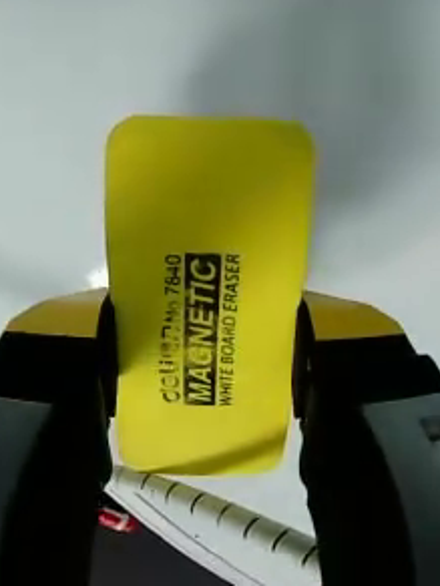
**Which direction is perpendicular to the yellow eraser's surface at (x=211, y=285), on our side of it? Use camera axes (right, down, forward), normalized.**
x=0.05, y=0.35, z=-0.93

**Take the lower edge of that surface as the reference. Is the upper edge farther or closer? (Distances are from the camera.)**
Closer.

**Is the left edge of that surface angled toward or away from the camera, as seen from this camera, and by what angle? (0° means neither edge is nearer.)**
2 deg toward.

